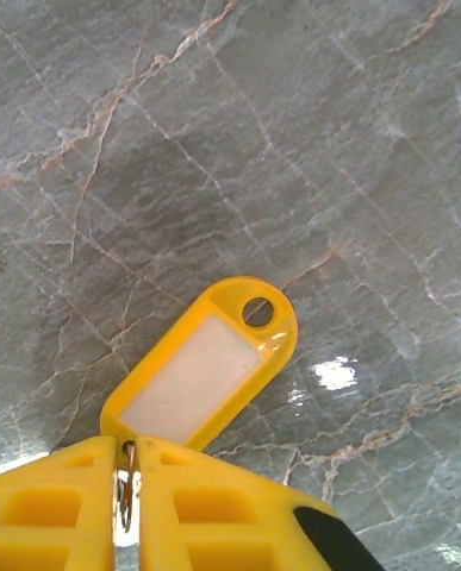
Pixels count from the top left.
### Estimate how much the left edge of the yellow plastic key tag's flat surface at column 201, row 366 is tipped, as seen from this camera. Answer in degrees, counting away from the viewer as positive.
-6

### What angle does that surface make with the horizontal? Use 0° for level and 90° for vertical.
2 degrees.

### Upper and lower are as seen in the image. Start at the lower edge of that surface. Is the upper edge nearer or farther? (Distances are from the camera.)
Nearer.

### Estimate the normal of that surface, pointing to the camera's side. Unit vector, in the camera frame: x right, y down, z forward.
(0.15, 0.16, -0.97)

